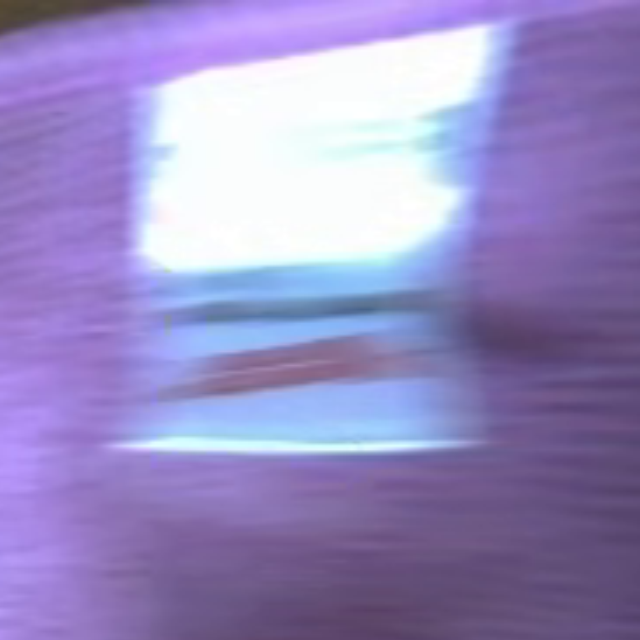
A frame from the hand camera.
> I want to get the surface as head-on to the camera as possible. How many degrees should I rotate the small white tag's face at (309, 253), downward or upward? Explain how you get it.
Normal (right, down, forward): x=-0.04, y=-0.01, z=-1.00
Result: Turn it downward by 3°.
